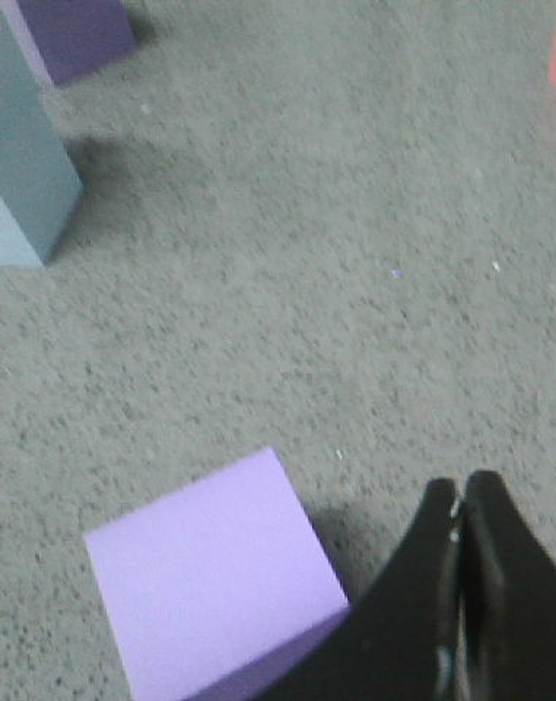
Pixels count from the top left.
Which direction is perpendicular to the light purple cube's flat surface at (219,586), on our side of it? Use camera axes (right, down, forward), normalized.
x=-0.14, y=-0.58, z=-0.80

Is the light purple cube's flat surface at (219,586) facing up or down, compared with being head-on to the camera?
Up

